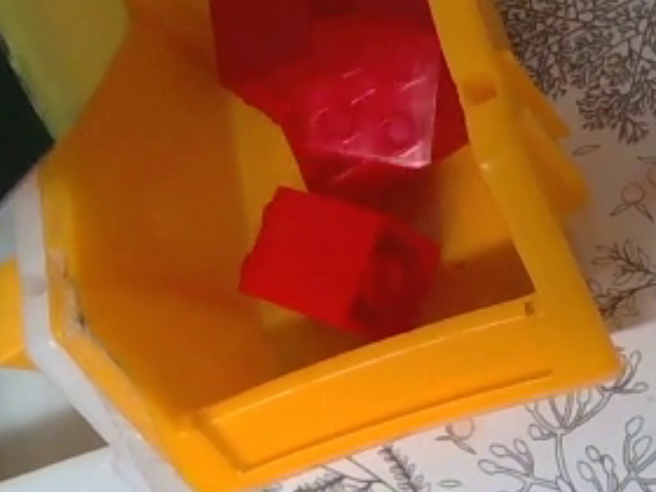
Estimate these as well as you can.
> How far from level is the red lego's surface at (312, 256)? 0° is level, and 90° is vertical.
2°
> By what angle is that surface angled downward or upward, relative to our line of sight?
Upward by 14°
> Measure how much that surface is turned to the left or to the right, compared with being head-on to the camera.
To the left by 31°
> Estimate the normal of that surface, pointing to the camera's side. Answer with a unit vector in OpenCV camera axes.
[-0.49, -0.23, -0.84]
